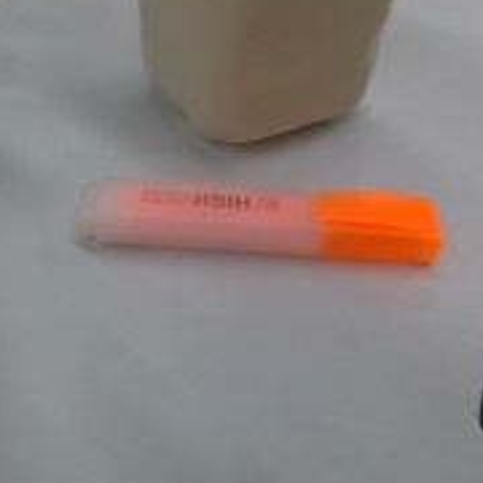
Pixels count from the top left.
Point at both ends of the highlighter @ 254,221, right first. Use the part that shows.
442,235 and 79,209
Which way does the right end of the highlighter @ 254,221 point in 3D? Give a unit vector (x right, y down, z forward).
[0.99, 0.08, 0.07]
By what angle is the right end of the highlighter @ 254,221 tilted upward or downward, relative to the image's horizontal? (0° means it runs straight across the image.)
Down by 4 degrees
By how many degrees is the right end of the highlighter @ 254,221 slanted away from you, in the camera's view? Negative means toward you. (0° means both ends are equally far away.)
5
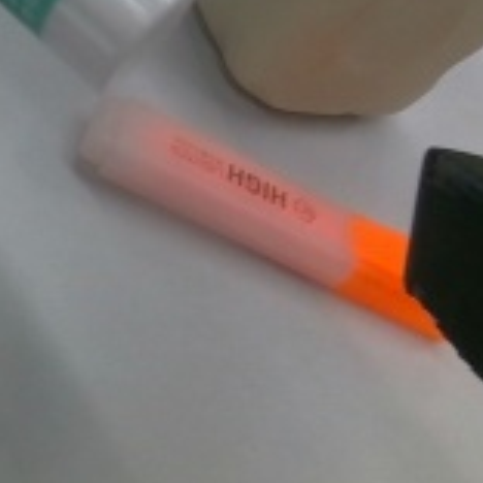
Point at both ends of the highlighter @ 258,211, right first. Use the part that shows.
455,317 and 89,121
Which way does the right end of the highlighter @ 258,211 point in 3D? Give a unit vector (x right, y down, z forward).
[0.82, 0.43, 0.37]
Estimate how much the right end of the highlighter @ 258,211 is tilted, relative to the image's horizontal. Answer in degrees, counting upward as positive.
-28
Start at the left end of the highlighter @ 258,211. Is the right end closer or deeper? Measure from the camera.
Deeper
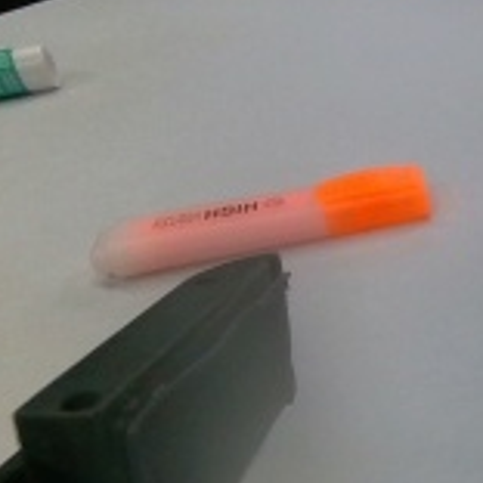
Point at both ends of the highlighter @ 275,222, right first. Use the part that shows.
430,190 and 93,261
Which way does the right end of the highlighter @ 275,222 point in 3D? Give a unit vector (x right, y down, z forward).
[0.96, -0.22, -0.19]
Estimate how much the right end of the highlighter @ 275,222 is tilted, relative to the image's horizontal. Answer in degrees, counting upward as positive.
12
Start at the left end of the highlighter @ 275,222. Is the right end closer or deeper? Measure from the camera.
Closer
